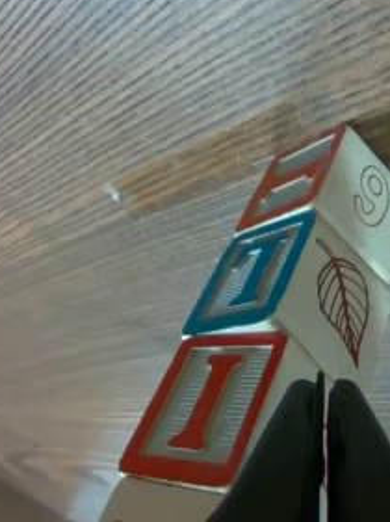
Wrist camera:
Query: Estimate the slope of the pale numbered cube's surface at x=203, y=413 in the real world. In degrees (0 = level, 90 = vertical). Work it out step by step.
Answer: Normal (right, down, forward): [-0.62, -0.65, -0.44]
Up: [-0.42, 0.76, -0.49]
Result: 89 deg
